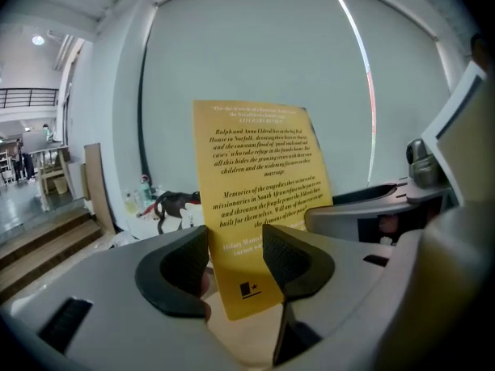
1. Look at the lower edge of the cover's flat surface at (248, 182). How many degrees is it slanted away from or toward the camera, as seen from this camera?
toward by 7°
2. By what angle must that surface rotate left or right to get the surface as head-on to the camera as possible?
turn it left by 21°
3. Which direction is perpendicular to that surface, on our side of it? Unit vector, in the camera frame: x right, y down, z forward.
(0.34, -0.09, -0.94)
